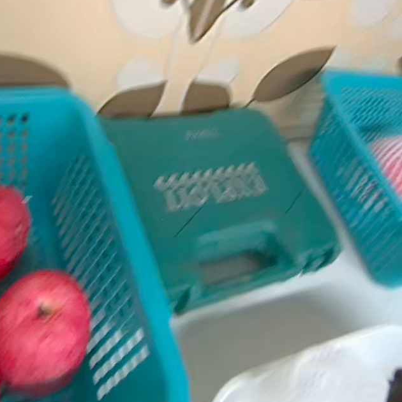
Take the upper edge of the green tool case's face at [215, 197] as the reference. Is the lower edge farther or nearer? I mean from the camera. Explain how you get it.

Normal (right, down, forward): [0.35, -0.54, -0.77]
Result: nearer

